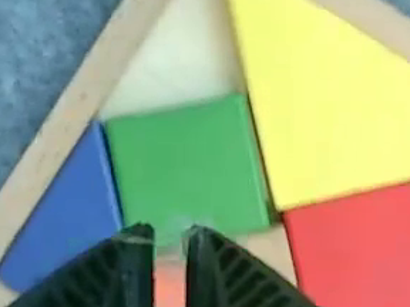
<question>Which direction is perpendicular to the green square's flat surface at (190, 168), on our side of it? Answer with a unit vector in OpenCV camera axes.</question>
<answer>x=0.02, y=0.04, z=-1.00</answer>
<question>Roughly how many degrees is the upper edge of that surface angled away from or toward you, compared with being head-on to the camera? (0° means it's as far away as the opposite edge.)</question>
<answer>4° toward</answer>
